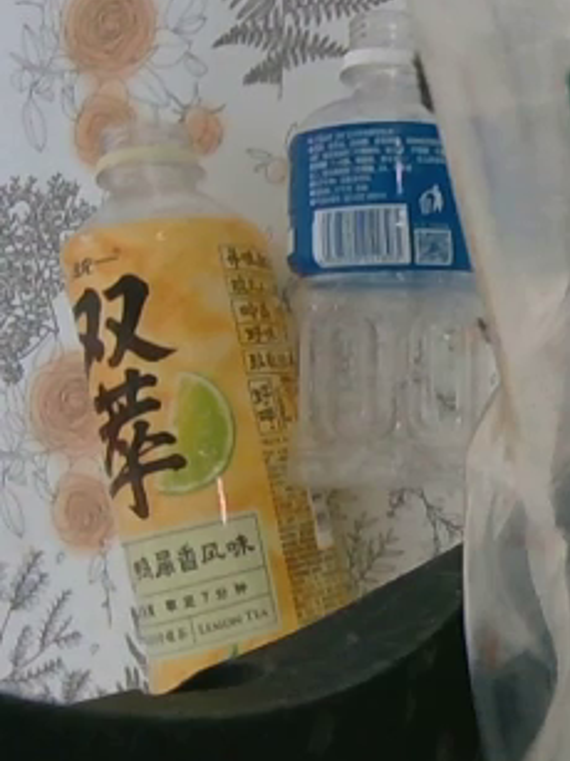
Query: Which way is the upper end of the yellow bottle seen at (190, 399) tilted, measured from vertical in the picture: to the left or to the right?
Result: to the left
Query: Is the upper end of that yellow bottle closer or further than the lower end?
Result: further
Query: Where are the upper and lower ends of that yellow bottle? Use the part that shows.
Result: (129, 123) and (251, 663)
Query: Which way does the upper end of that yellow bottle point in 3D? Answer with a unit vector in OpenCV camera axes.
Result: x=-0.20, y=-0.97, z=0.16
